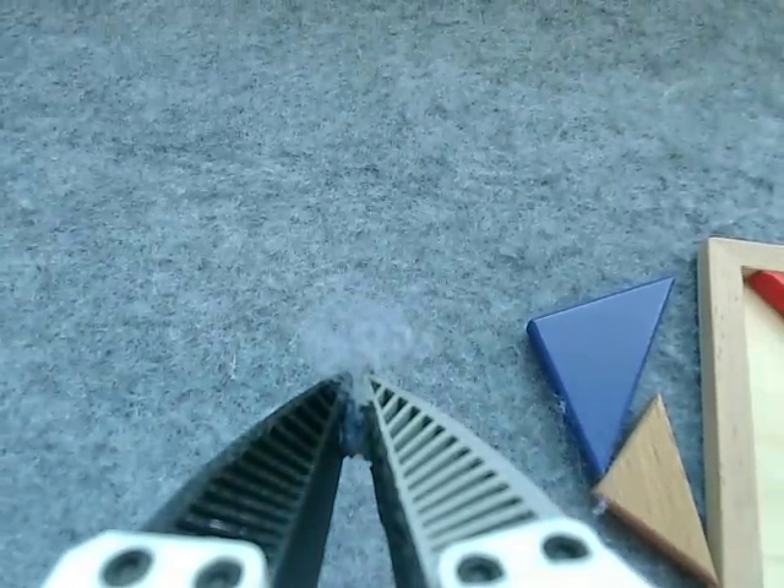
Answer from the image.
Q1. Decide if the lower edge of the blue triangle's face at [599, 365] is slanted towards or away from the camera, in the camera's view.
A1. Towards

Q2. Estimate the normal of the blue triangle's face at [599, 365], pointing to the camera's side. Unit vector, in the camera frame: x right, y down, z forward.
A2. x=-0.01, y=-0.41, z=-0.91

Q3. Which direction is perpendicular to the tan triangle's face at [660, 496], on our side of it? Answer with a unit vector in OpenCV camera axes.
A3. x=-0.06, y=-0.42, z=-0.90

